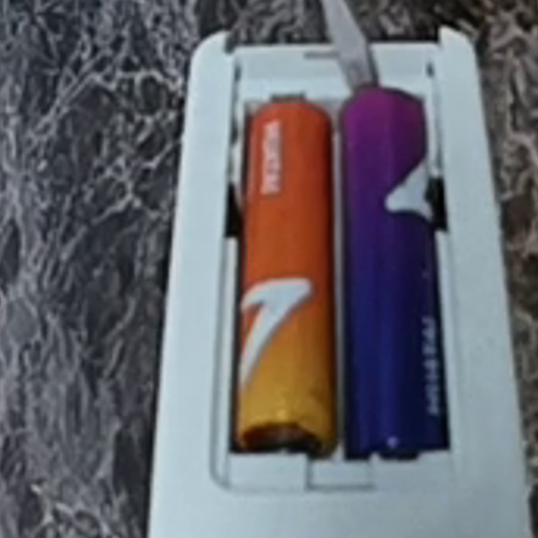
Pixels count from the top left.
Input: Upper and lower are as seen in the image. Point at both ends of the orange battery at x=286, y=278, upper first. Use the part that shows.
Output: x=286, y=101 and x=287, y=455
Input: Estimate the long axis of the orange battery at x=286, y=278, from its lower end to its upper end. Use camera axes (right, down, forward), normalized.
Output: x=0.01, y=-0.85, z=0.53
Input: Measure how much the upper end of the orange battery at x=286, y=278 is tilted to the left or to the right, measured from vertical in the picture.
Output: 0°
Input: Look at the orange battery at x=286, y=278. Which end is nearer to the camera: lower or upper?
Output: lower
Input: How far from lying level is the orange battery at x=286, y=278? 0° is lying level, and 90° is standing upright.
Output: 22°
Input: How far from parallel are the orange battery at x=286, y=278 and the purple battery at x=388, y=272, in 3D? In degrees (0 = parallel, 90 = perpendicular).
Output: 0°
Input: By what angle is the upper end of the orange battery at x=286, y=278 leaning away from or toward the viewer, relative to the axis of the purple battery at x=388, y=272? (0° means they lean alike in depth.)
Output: 0°
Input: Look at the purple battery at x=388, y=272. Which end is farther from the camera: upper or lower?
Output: upper
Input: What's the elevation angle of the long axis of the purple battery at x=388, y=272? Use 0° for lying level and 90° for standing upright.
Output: 22°
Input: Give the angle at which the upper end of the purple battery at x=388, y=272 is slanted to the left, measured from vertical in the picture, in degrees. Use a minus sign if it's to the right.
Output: 3
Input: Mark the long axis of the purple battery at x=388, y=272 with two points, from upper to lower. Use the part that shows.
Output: x=376, y=88 and x=397, y=456
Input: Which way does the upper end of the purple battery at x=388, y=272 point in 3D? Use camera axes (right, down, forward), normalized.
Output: x=0.01, y=-0.85, z=0.53
